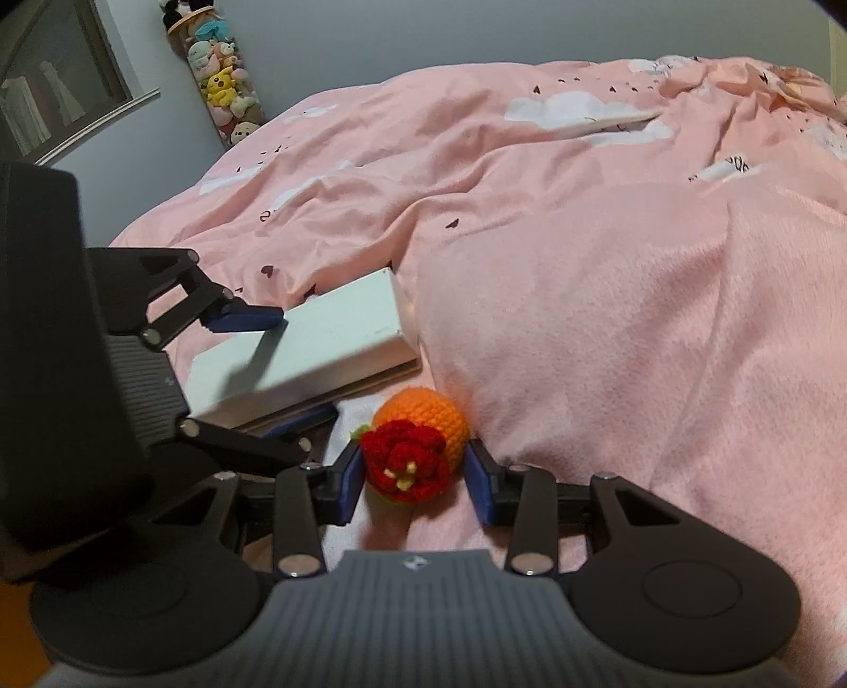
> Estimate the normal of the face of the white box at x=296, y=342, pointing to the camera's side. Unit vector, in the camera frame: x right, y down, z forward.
[-0.34, -0.58, -0.74]
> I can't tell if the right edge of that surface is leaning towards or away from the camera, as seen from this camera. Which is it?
towards
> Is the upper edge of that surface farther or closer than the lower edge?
farther
